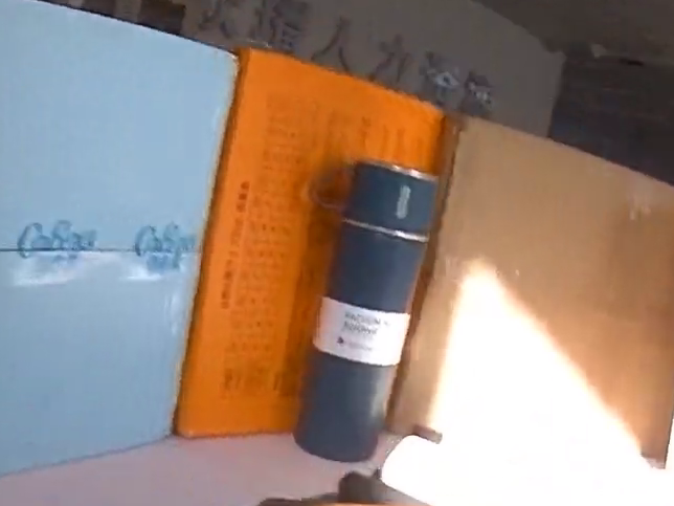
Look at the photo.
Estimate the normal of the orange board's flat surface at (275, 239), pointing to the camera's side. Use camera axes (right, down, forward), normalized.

(0.62, 0.16, -0.77)

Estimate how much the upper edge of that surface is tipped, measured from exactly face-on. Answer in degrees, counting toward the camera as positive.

10

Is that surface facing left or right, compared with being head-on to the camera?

Right.

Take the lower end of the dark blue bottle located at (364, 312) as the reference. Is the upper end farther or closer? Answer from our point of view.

Closer.

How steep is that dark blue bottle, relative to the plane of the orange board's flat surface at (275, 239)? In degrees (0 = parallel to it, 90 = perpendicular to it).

4 degrees.

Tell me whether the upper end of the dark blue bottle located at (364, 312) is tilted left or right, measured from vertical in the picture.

Right.

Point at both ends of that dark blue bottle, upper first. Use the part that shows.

(401, 167) and (328, 459)

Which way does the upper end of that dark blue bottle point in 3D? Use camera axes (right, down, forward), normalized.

(0.23, -0.97, -0.12)

